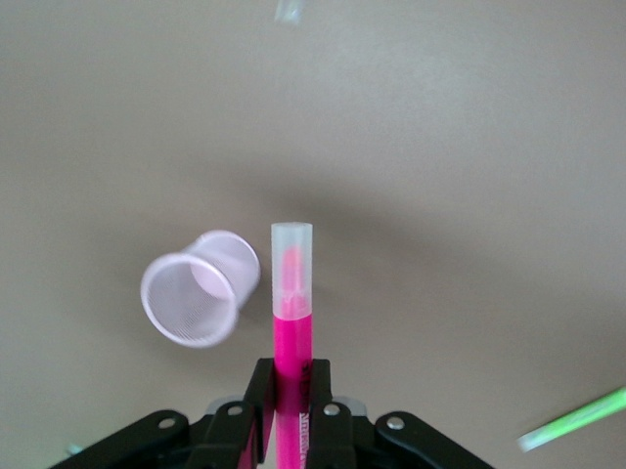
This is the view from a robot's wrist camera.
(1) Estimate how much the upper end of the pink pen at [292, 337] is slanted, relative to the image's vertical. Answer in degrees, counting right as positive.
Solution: -1
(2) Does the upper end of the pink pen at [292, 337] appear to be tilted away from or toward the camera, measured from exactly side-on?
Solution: toward
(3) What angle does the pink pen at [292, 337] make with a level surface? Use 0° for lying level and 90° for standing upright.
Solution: 10°
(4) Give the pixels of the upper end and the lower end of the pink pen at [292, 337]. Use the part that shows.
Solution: [291, 223] and [293, 468]
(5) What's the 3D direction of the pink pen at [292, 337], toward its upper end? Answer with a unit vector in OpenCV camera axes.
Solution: (0.00, -0.99, -0.11)
